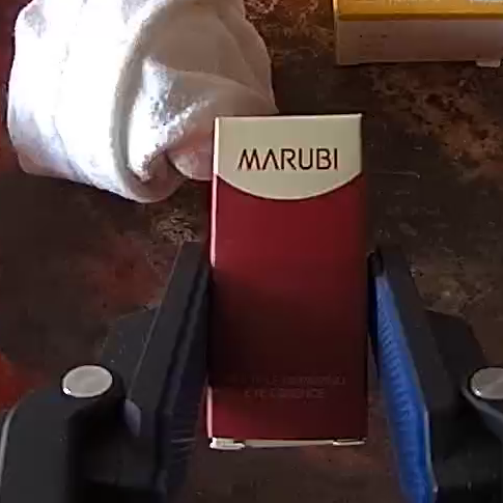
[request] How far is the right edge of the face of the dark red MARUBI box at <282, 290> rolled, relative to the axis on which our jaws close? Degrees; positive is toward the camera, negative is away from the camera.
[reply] 4
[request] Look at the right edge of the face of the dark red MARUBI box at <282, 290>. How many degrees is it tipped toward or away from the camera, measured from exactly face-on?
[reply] 3 degrees toward the camera.
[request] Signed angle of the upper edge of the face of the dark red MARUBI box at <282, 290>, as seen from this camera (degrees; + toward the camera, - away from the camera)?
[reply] -6
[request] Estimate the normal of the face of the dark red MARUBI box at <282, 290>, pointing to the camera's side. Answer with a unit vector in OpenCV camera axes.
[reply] x=-0.10, y=-0.16, z=-0.98
